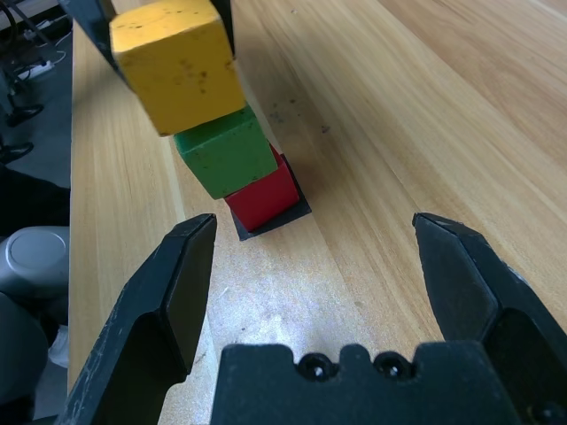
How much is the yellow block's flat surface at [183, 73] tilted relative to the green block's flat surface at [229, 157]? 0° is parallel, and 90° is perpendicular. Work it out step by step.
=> Normal (right, down, forward): (0.31, 0.66, -0.69)
Other normal: (0.36, 0.70, -0.61)
Result: 6 degrees
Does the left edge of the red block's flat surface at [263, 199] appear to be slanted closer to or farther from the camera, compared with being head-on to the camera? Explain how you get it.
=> Normal (right, down, forward): (0.42, 0.67, -0.62)
Result: closer
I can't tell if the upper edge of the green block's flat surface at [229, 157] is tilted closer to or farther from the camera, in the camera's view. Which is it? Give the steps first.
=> Normal (right, down, forward): (0.36, 0.70, -0.61)
Result: closer
